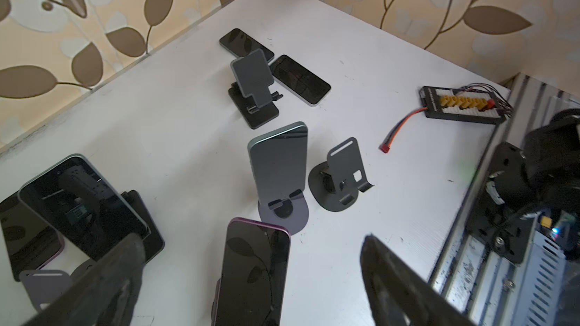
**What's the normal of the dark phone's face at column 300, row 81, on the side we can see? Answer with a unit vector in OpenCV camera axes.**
[0.08, -0.38, -0.92]

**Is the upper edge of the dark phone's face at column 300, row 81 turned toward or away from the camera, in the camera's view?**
away from the camera

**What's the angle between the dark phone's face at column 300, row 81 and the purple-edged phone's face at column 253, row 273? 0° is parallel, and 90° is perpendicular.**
31 deg

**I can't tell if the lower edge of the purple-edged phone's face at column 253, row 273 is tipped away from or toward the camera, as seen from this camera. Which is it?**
away from the camera

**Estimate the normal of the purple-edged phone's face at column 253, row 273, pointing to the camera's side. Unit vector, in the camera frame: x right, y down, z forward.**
[0.03, 0.14, -0.99]

